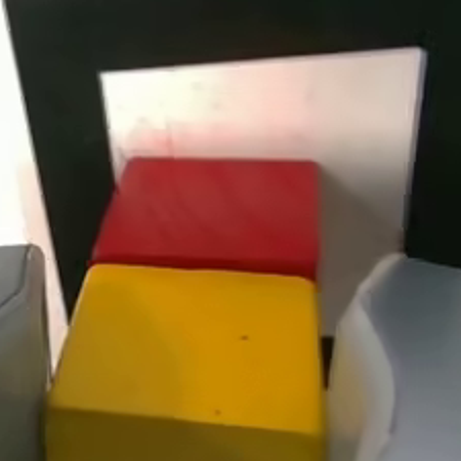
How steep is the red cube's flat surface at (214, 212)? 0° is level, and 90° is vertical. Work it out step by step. Normal (right, down, forward): (0.04, -0.87, -0.49)
Up: (-0.05, 0.53, -0.84)
Result: 87°
